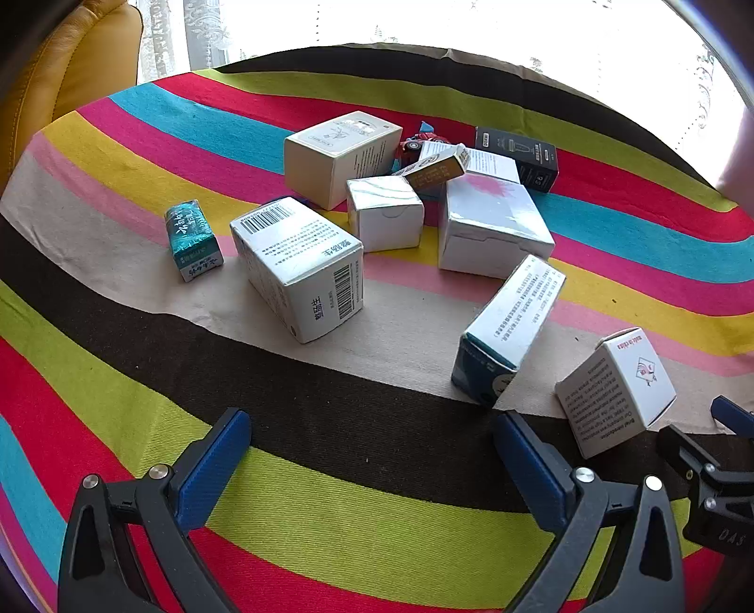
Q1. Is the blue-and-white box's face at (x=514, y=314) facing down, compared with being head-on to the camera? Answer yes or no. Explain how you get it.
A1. Normal (right, down, forward): (-0.02, -0.64, -0.77)
Result: No.

